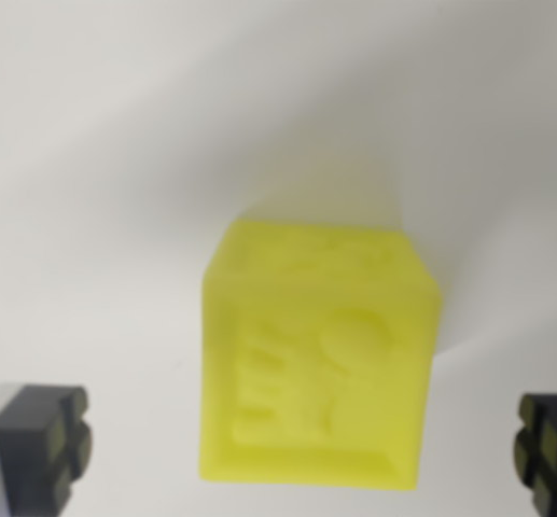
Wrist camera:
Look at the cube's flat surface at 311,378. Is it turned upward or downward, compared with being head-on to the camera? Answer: down
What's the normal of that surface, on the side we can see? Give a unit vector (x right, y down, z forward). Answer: x=0.03, y=0.30, z=-0.95
